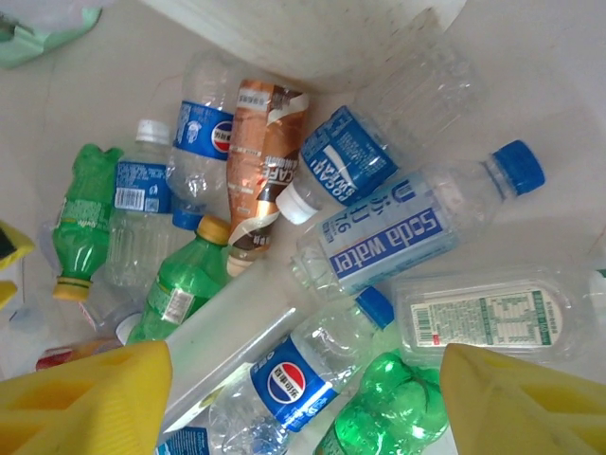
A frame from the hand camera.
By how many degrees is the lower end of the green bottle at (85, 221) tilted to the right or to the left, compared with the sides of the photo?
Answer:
to the left by 9 degrees
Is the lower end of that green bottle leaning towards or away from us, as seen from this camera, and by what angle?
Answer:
towards us by 7 degrees
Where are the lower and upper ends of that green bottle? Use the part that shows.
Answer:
(73, 300) and (98, 144)
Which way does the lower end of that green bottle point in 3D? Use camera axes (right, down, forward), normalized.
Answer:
(-0.06, 0.98, -0.16)
